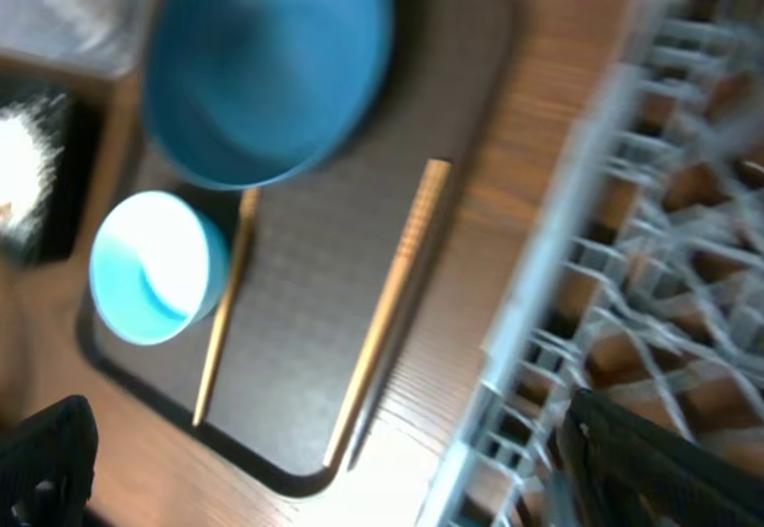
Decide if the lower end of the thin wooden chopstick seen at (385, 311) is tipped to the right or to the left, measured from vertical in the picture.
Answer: left
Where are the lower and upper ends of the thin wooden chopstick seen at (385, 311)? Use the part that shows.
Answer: (328, 467) and (440, 159)
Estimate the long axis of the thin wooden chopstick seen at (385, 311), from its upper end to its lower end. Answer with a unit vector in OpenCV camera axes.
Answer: x=-0.33, y=0.94, z=0.06
